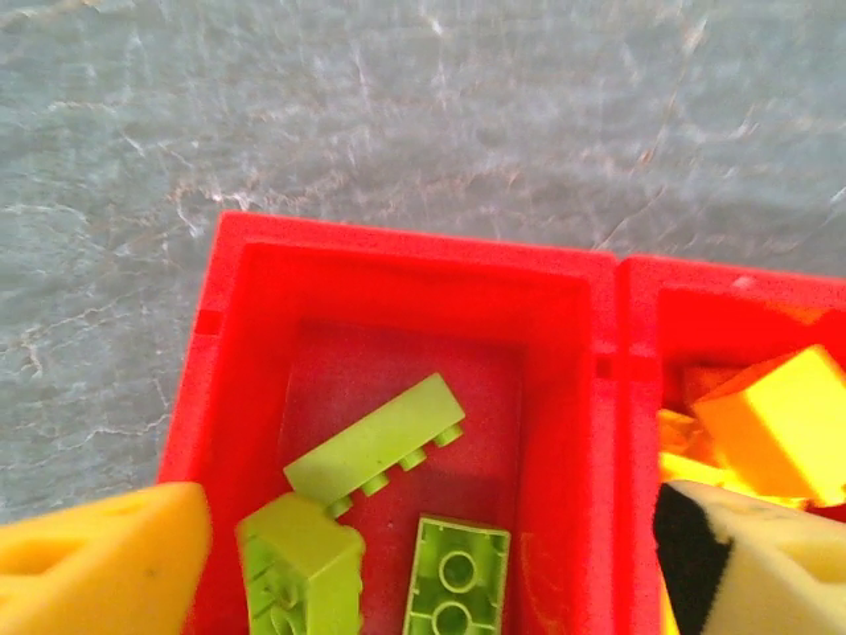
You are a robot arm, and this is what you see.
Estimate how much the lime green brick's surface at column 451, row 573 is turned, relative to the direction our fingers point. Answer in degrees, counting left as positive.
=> -2
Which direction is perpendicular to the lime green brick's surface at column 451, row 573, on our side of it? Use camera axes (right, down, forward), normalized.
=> (0.01, -0.25, -0.97)
